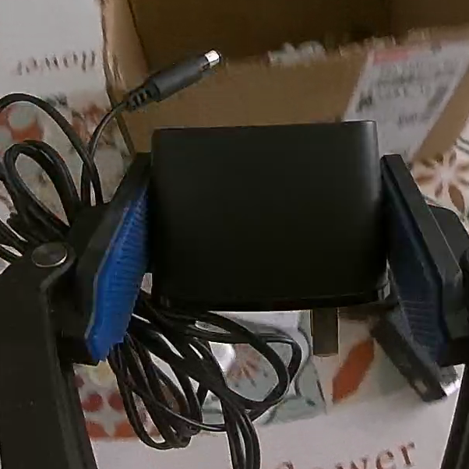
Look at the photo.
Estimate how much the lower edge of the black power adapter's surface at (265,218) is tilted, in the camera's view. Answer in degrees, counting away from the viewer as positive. 3
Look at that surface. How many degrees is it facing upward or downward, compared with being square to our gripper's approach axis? Upward by 33 degrees.
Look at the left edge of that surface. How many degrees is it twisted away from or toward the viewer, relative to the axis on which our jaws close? Away from the viewer by 2 degrees.
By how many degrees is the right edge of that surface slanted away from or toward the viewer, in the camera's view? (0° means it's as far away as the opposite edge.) Toward the viewer by 2 degrees.
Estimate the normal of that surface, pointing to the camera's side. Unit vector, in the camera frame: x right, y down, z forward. x=-0.10, y=0.08, z=-0.99
